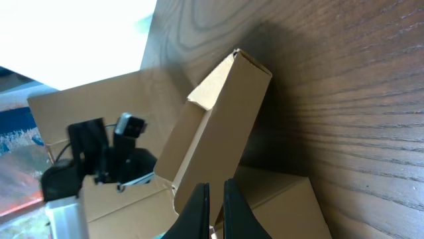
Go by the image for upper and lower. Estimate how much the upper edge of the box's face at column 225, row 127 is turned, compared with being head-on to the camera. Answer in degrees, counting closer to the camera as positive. -2
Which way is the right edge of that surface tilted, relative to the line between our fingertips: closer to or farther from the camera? farther from the camera
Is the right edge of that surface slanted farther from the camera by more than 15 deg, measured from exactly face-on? yep
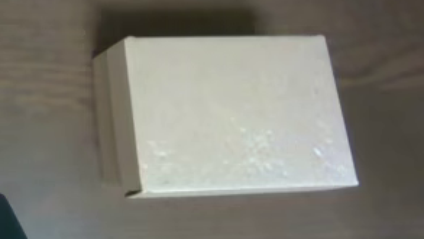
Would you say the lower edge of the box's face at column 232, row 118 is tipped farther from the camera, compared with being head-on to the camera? nope
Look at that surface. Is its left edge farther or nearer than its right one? nearer
